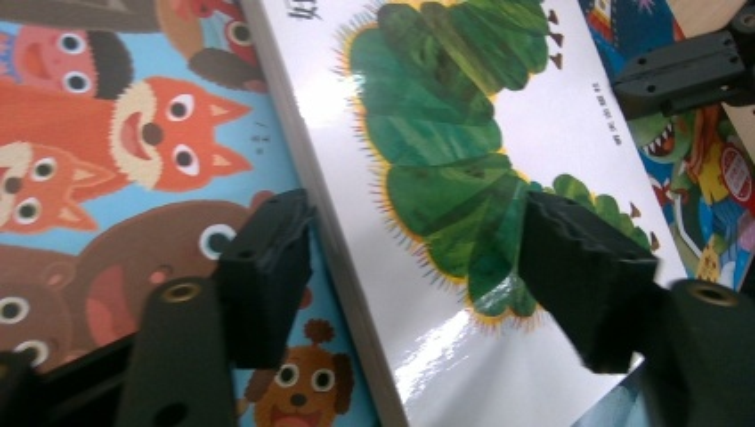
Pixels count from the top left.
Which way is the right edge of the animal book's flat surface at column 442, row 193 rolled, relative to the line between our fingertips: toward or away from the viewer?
Away
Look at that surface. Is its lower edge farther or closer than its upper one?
Closer
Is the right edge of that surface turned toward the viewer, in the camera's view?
Nope
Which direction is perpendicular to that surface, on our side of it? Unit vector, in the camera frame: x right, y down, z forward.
(0.44, -0.19, -0.88)
